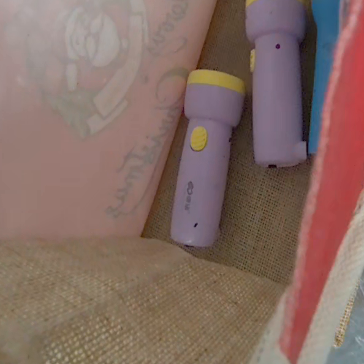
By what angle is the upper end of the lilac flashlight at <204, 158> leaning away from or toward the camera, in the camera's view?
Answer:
Away from the camera by 8°
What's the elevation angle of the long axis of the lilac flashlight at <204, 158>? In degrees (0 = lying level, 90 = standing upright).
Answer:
3°
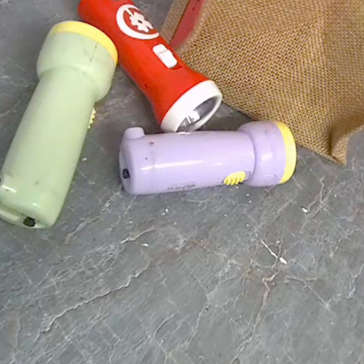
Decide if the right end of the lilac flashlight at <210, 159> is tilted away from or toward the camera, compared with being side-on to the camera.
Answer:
Away from the camera
